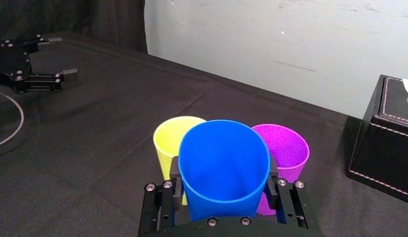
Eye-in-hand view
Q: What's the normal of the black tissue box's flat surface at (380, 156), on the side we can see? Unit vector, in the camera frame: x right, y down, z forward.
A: [-0.58, 0.49, -0.65]
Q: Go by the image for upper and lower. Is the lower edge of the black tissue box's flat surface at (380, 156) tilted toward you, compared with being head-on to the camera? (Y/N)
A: N
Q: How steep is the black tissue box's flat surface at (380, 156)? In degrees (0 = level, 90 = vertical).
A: 89°
